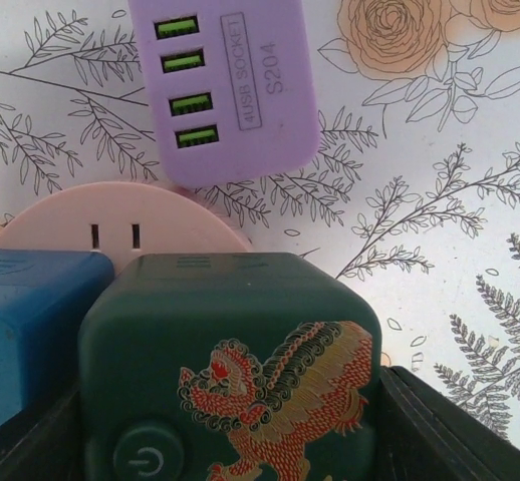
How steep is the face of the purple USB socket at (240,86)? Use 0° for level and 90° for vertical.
1°
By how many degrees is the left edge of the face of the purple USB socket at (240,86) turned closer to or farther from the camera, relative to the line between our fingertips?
closer to the camera by 2°
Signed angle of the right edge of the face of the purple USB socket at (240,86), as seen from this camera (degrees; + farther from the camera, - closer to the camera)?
1
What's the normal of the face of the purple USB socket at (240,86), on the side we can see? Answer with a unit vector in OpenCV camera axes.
[0.07, 0.15, -0.99]
